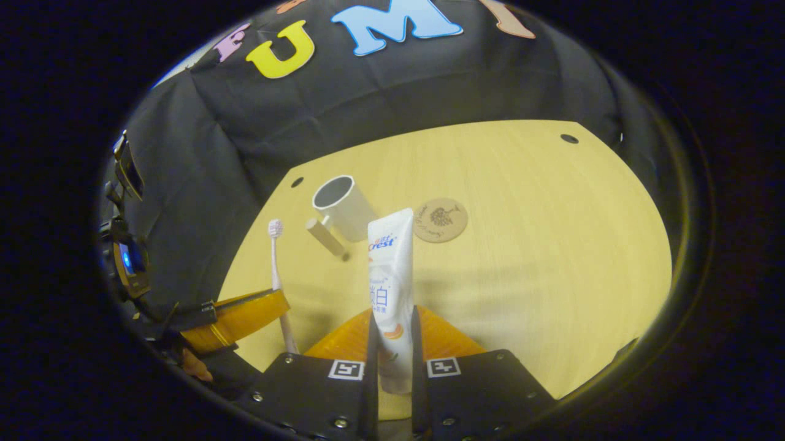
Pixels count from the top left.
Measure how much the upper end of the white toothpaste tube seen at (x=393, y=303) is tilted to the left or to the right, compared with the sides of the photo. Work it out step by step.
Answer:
Ends: upper (x=389, y=208); lower (x=398, y=394)
Result: To the left by 3°.
